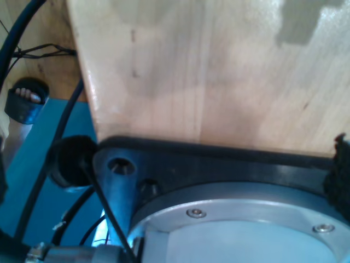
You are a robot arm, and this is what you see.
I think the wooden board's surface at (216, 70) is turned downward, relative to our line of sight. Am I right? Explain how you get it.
Normal (right, down, forward): x=-0.12, y=0.71, z=-0.70
Result: yes

